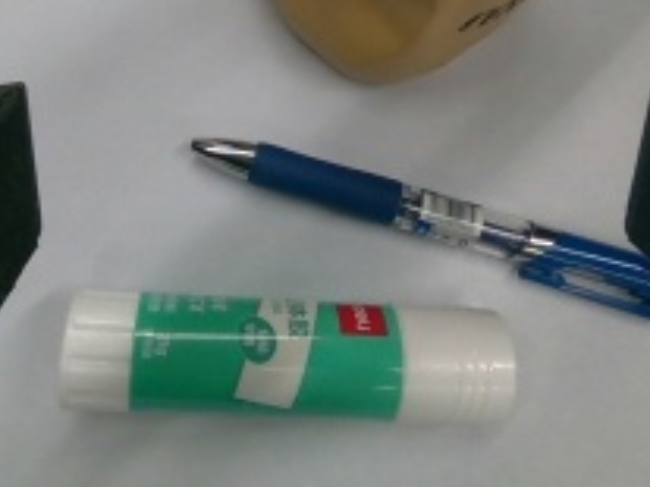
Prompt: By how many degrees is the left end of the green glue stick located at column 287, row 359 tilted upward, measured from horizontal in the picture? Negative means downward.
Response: 2

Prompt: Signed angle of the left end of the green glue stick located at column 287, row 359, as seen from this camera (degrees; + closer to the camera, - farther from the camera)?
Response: 8

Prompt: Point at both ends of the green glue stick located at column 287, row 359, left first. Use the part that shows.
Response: column 62, row 349 and column 514, row 367

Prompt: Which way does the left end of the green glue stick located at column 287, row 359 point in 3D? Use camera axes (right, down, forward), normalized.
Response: [-0.98, -0.05, -0.17]

